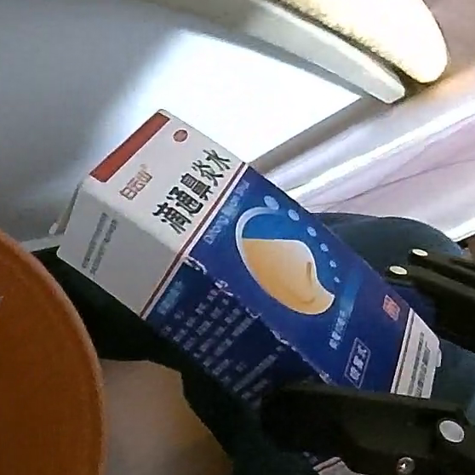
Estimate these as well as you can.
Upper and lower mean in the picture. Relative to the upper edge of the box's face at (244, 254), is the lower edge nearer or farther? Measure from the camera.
Nearer.
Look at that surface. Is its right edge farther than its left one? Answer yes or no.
Yes.
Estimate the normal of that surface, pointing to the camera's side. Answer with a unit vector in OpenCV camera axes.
x=0.49, y=-0.59, z=-0.64
